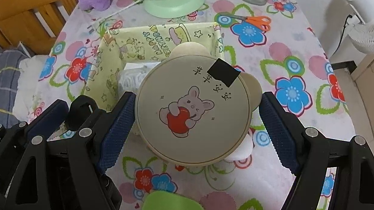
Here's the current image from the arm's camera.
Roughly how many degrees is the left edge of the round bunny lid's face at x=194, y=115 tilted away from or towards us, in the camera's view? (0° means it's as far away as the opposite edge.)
3° away from us
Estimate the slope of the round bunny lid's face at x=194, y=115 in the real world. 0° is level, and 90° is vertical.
12°
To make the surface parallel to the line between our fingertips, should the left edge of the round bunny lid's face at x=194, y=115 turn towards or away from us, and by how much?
turn it 1° towards us
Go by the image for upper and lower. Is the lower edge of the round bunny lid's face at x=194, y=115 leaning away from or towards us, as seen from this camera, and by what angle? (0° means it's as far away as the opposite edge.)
6° towards us
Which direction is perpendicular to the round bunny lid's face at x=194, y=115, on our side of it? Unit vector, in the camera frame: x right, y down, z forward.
(-0.08, -0.17, -0.98)
